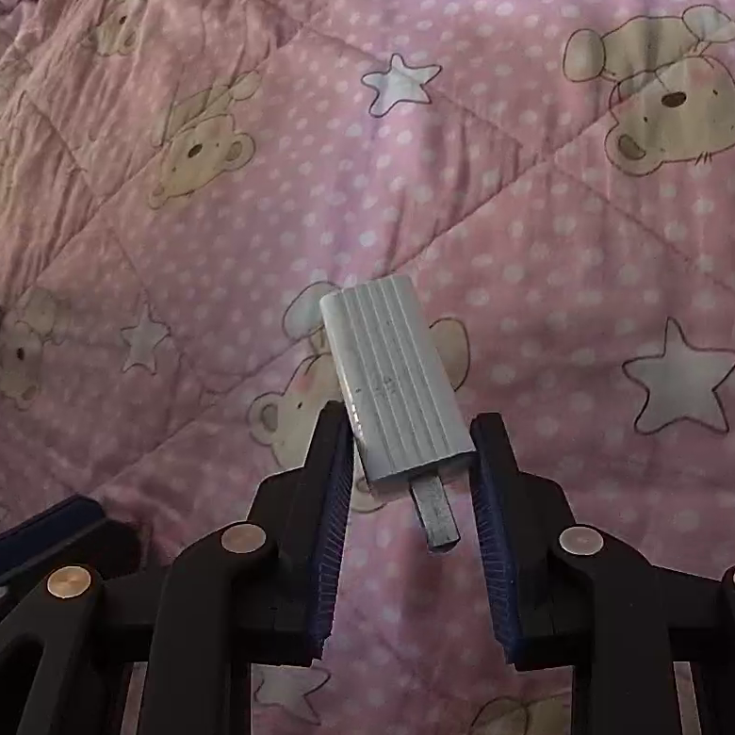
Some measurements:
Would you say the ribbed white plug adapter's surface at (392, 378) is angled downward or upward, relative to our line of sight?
Upward
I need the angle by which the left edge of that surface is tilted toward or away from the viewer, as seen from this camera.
5° away from the viewer
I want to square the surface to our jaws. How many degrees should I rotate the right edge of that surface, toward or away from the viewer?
Turn it 4° away from the viewer
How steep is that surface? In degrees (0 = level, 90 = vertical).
23°
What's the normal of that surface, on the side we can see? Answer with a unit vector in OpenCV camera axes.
x=-0.11, y=-0.41, z=-0.91
